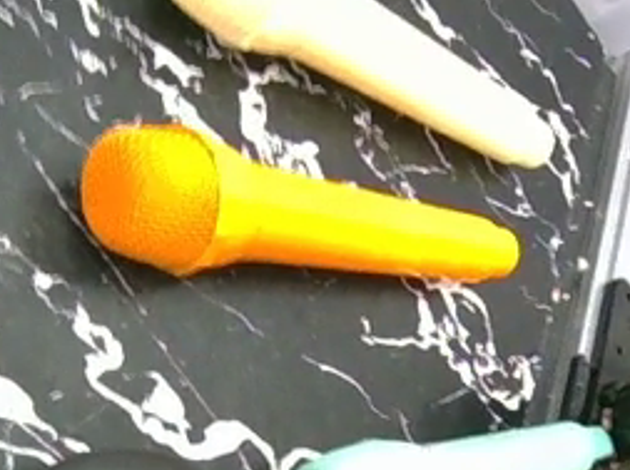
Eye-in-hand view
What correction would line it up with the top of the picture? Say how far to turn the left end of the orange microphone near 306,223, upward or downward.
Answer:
turn it down by 9 degrees
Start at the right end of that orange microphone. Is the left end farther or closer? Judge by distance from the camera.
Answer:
closer
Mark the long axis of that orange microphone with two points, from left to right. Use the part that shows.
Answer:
82,186 and 518,258
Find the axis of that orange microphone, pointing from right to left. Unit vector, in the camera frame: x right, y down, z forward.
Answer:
[-0.66, -0.09, -0.75]
